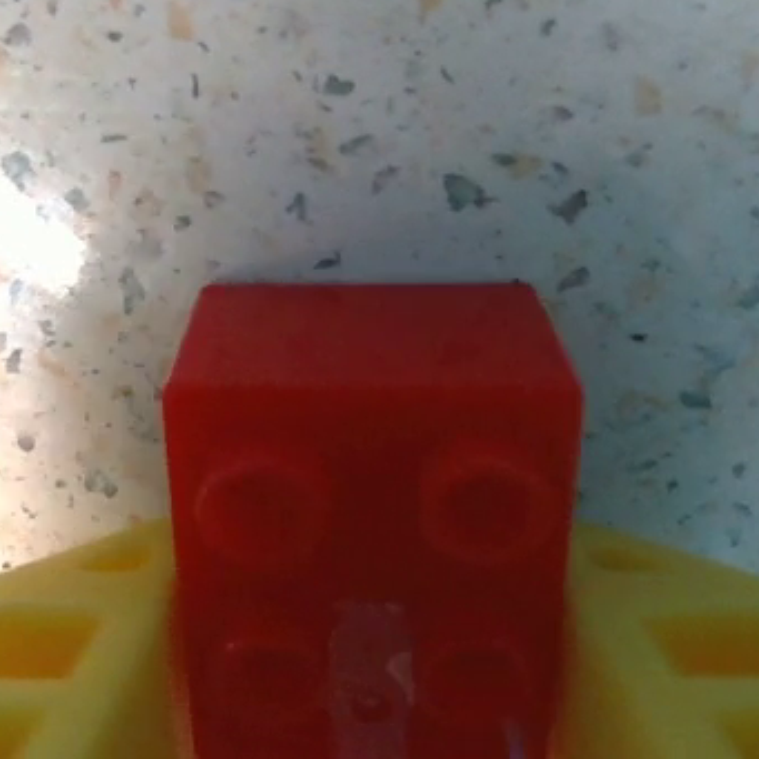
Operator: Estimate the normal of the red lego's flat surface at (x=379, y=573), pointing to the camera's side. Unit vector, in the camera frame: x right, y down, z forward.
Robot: [0.00, 0.43, -0.90]
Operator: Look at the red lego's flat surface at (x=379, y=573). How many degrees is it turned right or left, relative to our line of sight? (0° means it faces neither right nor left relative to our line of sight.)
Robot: 0°
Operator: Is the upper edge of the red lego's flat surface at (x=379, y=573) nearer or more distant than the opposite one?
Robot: nearer
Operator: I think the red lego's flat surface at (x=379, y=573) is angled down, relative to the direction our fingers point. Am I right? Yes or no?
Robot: no
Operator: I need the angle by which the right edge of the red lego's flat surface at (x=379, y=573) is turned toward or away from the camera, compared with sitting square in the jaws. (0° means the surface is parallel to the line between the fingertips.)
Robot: 1° toward
